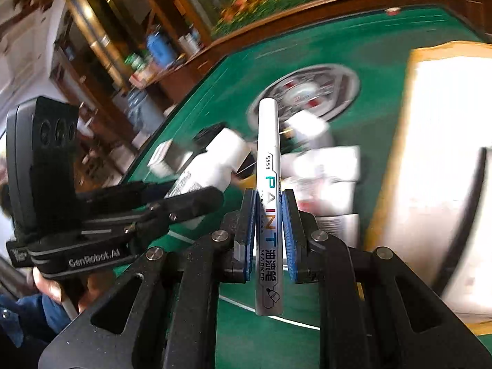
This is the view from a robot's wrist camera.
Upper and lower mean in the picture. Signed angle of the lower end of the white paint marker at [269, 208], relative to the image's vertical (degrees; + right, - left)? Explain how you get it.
Ends: lower [271, 316]; upper [267, 98]
Result: 1

